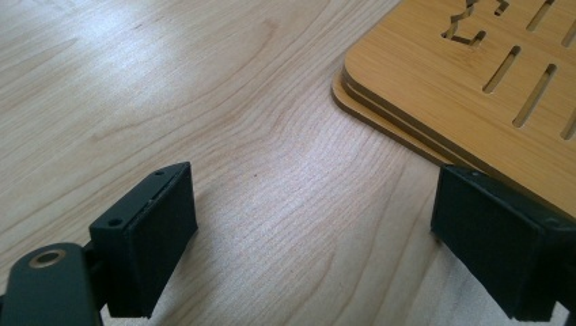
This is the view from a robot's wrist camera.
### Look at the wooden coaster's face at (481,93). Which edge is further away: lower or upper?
upper

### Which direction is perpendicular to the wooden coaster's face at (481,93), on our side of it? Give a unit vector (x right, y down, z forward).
x=0.03, y=-0.46, z=-0.89

